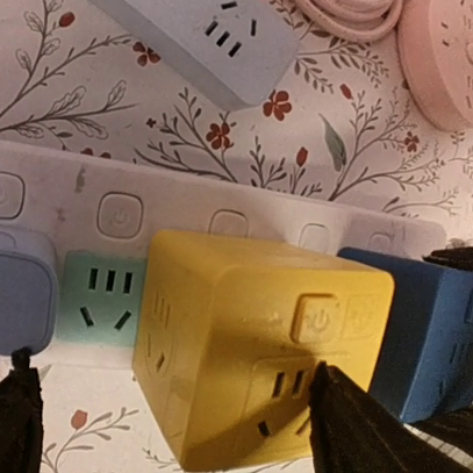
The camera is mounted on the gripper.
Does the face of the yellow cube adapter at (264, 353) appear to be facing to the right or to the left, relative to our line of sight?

Right.

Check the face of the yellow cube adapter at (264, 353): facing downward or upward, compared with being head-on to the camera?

Down.

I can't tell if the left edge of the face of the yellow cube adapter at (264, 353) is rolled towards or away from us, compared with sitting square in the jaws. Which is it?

Towards.

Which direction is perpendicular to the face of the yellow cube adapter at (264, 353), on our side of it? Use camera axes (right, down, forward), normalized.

x=0.44, y=0.13, z=-0.89

